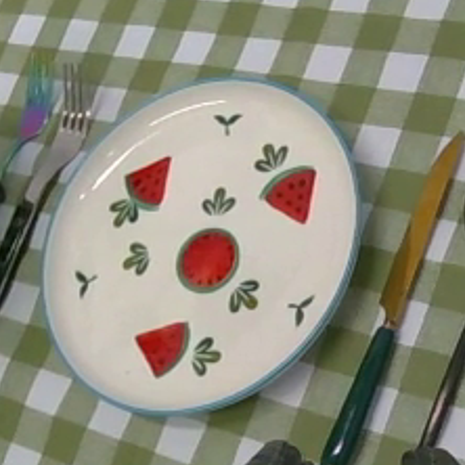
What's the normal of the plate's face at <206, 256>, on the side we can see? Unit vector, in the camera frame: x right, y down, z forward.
(-0.46, -0.38, -0.80)
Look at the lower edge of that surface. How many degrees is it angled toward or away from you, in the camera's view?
Toward by 24 degrees.
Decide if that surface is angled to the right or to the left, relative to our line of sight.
Left.
